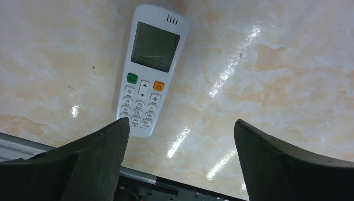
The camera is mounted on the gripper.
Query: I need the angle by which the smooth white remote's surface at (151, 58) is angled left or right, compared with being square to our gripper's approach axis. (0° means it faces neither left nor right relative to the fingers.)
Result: right by 1 degree
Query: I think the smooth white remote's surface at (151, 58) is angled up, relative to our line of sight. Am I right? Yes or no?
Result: no
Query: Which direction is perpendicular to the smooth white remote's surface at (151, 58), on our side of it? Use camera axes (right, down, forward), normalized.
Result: [0.00, 0.55, -0.84]
